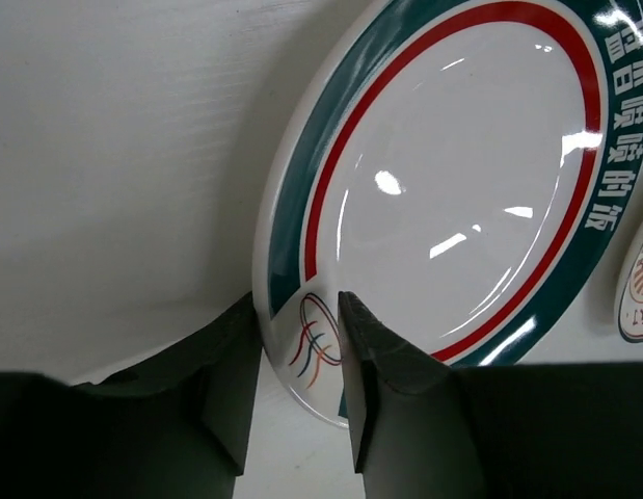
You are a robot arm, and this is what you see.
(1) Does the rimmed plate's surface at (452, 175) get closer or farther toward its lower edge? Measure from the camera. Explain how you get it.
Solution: Normal (right, down, forward): x=0.45, y=0.43, z=-0.78
Result: Farther.
